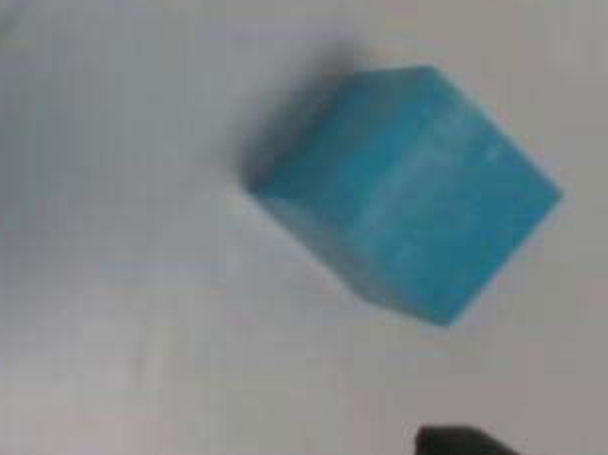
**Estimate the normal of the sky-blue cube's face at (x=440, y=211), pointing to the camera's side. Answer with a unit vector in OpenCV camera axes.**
[0.34, 0.08, -0.94]

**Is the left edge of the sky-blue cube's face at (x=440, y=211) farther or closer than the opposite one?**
closer

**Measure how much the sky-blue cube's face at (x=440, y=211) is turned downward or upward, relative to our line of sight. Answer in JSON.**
{"direction": "down", "degrees": 4}

